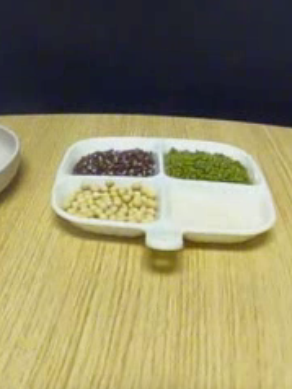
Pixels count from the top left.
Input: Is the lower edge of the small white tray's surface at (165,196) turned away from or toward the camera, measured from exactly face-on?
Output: toward the camera
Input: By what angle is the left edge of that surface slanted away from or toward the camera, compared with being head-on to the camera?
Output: away from the camera by 2 degrees
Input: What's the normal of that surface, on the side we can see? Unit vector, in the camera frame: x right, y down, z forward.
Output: (-0.04, -0.87, -0.49)
